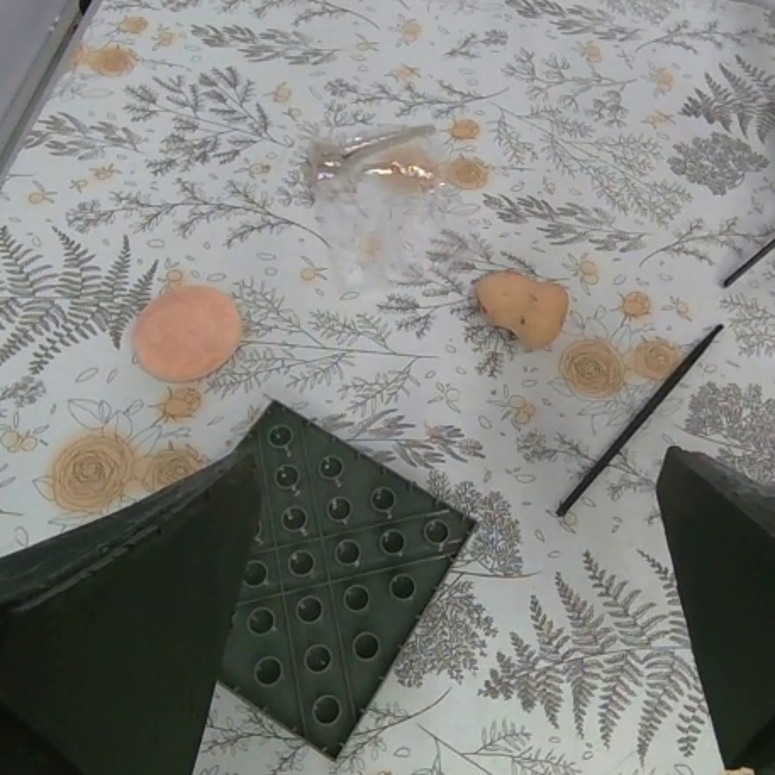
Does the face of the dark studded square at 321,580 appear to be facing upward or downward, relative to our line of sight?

up

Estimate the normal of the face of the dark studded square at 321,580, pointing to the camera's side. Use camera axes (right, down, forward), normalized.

[0.02, -0.43, -0.90]

